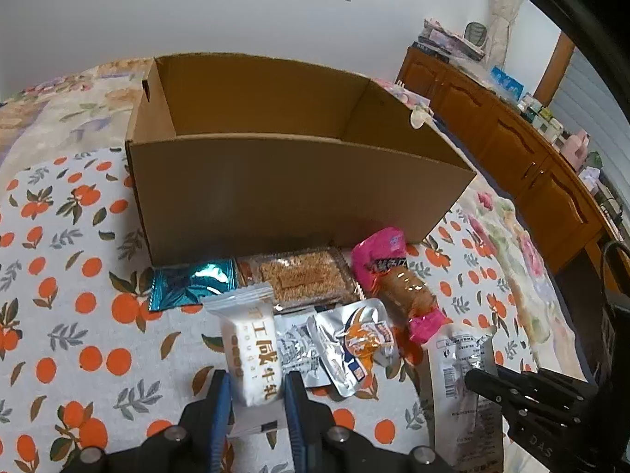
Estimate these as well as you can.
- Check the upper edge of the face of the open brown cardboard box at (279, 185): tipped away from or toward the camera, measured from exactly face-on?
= toward
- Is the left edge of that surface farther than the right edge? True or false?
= false
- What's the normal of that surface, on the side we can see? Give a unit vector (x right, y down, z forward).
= [0.33, 0.78, -0.54]
